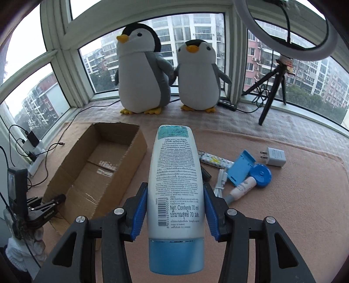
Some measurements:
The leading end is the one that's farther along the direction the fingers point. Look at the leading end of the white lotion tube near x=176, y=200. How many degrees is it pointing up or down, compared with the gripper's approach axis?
43° up
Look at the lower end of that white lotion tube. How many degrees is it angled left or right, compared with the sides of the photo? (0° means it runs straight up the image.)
0°
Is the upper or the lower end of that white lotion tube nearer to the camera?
The lower end
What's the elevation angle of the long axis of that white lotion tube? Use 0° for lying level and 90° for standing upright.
9°
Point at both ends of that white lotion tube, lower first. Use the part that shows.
x=176, y=274 and x=176, y=125
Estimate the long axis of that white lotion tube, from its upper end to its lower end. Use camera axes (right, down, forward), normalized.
(-0.01, 0.81, -0.58)
